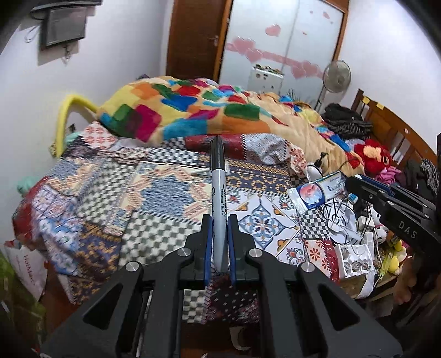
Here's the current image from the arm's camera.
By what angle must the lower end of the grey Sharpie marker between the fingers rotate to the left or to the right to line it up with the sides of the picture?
turn it left by 2 degrees
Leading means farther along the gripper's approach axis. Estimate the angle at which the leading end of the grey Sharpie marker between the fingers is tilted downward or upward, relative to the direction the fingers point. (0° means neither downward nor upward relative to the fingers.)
up by 41 degrees
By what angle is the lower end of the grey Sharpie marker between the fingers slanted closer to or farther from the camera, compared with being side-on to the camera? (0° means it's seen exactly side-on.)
closer by 29 degrees
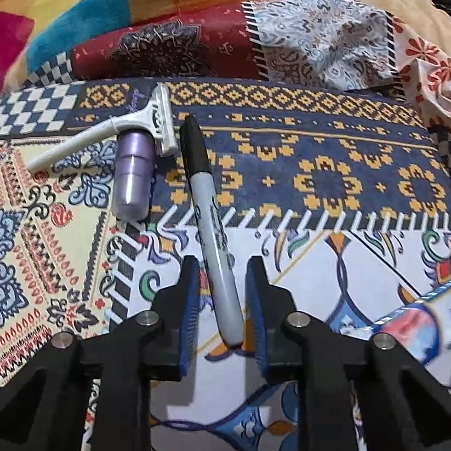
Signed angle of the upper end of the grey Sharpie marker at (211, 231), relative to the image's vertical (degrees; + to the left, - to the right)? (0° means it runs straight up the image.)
13
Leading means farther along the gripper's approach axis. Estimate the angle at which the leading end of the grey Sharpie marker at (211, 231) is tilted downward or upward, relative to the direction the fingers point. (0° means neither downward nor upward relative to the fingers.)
up by 45 degrees
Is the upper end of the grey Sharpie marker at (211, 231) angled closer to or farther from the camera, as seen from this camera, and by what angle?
farther by 26 degrees
